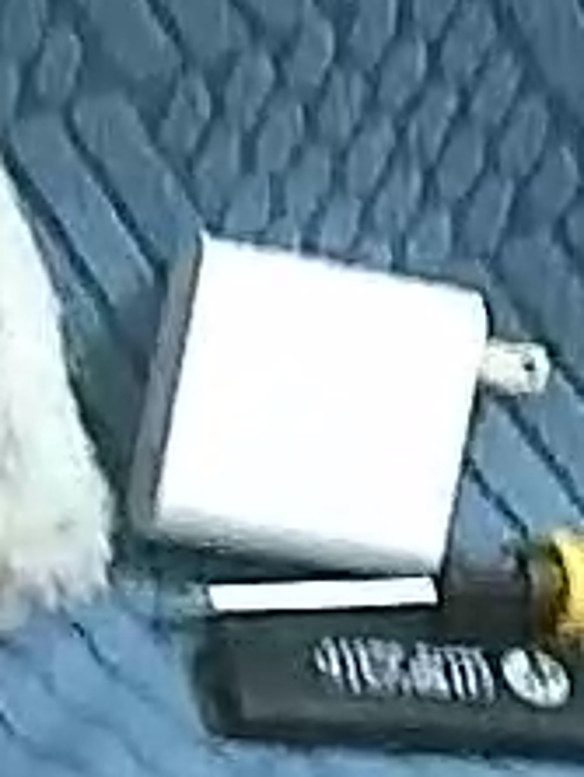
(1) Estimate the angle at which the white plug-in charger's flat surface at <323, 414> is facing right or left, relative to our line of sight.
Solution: right by 17°
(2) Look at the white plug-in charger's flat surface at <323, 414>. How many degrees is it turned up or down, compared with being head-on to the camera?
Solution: up by 1°
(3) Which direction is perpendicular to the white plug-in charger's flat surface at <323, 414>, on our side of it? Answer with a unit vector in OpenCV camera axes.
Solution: x=0.27, y=-0.03, z=-0.96
